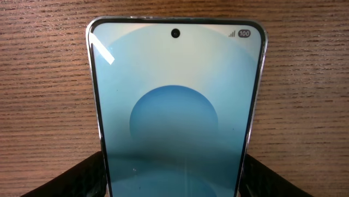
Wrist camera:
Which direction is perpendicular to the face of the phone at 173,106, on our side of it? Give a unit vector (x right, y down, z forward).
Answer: x=0.01, y=0.32, z=-0.95
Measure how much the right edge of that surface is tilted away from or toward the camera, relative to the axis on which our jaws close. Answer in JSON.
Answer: {"direction": "away", "degrees": 1}
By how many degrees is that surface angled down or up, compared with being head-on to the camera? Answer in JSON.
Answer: {"direction": "down", "degrees": 21}
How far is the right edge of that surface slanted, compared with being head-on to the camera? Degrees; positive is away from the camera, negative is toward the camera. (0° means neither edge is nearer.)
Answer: 0
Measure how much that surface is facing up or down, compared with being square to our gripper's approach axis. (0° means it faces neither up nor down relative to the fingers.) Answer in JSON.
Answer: {"direction": "up", "degrees": 7}
